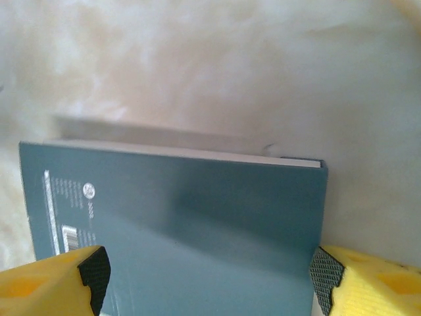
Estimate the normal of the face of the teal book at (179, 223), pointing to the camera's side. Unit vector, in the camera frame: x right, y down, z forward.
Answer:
x=-0.34, y=0.19, z=-0.92
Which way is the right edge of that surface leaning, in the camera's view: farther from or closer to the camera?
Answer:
closer to the camera
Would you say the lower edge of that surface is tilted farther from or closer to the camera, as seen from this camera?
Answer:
farther from the camera
